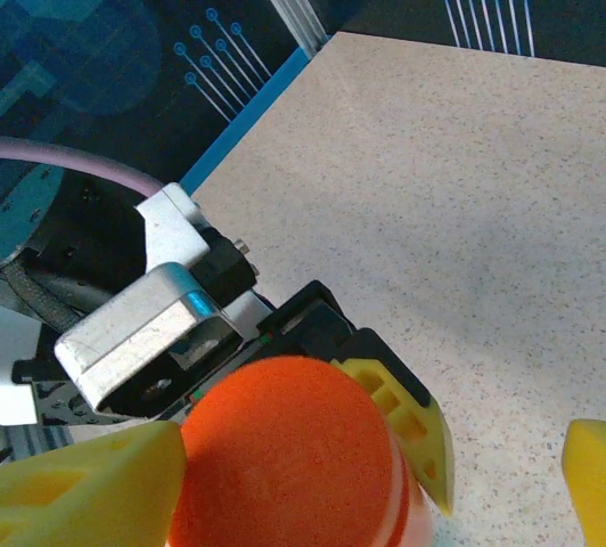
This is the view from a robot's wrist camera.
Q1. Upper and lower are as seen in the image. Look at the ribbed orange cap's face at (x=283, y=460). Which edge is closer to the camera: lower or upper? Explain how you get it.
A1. Normal (right, down, forward): [-0.26, -0.55, -0.79]
Result: The lower edge

